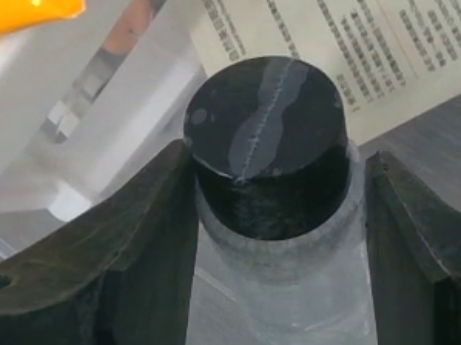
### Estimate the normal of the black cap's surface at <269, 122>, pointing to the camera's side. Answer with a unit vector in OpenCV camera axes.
(-0.23, -0.51, -0.83)

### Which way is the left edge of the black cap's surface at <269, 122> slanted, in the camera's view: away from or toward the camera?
away from the camera

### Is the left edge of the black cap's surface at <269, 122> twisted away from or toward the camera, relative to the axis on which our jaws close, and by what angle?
9° away from the camera

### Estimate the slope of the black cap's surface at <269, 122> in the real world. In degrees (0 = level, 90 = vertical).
34°

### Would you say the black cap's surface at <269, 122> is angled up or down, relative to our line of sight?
up

